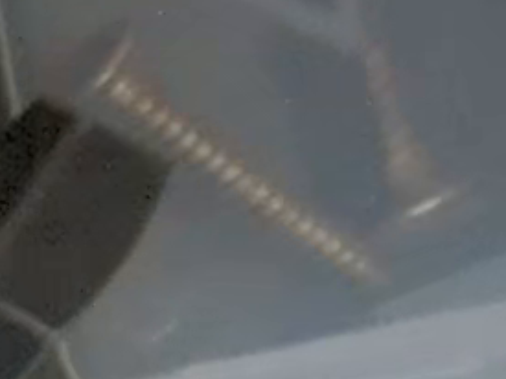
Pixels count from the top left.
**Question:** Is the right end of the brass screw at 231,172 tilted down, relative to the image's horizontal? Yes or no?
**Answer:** yes

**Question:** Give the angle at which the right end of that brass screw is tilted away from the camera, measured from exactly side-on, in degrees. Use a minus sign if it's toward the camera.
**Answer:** -29

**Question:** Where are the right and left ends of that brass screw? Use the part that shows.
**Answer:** 383,285 and 88,67

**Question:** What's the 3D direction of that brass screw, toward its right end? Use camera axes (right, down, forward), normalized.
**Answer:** x=0.64, y=0.61, z=-0.46

